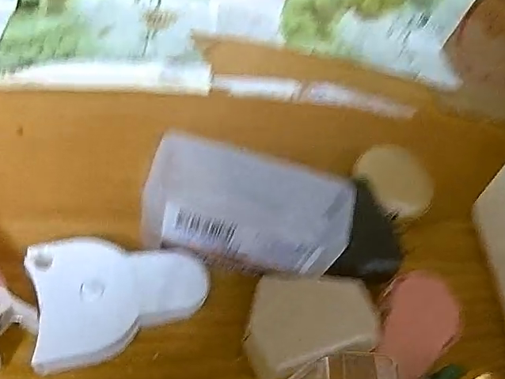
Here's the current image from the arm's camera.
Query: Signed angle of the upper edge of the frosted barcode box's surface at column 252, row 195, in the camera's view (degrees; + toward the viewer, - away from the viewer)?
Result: -16
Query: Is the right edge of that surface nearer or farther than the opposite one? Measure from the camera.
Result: Farther
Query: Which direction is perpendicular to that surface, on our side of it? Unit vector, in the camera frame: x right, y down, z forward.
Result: x=0.17, y=-0.28, z=-0.94
